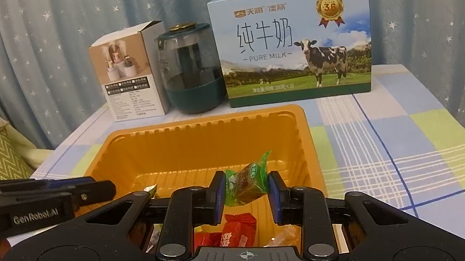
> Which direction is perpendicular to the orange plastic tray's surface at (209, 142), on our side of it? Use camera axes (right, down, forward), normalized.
x=-0.12, y=0.41, z=-0.91
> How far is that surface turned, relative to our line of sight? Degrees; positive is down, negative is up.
27
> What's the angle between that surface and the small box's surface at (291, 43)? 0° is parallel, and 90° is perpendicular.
9 deg
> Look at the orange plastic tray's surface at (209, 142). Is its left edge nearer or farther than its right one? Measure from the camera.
farther
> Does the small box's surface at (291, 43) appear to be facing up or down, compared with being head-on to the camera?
down
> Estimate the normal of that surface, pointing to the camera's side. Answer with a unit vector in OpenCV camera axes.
x=-0.14, y=0.54, z=-0.83
